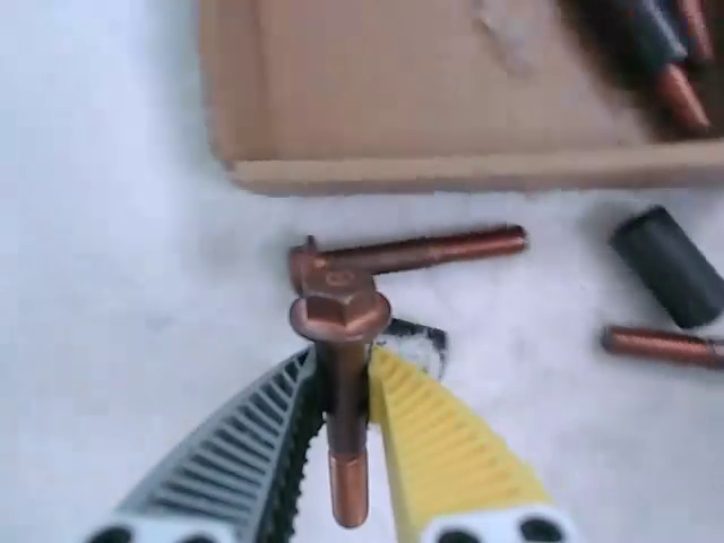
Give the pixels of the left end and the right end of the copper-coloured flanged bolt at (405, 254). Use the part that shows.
(289, 264) and (528, 242)

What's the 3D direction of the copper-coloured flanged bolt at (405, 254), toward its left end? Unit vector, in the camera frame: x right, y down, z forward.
(-1.00, 0.09, -0.01)

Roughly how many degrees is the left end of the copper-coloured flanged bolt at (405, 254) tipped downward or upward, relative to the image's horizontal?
5 deg down

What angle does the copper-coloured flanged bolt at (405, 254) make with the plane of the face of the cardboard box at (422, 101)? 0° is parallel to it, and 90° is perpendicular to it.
2 deg

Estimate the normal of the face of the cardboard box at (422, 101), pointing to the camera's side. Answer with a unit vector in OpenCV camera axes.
(-0.04, -0.05, -1.00)

